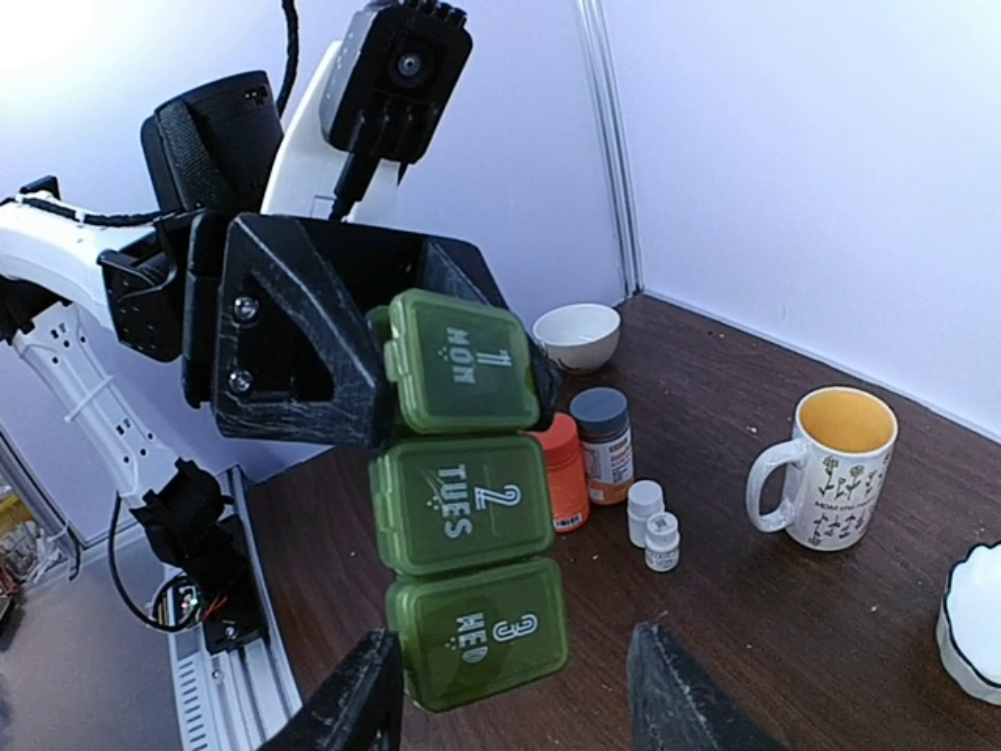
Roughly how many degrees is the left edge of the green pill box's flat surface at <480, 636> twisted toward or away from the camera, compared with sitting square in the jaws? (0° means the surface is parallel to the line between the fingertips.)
toward by 33 deg

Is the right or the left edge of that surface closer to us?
left

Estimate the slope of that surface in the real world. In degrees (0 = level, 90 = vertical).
61 deg

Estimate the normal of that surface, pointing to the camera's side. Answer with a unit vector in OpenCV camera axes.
x=0.52, y=-0.20, z=-0.83

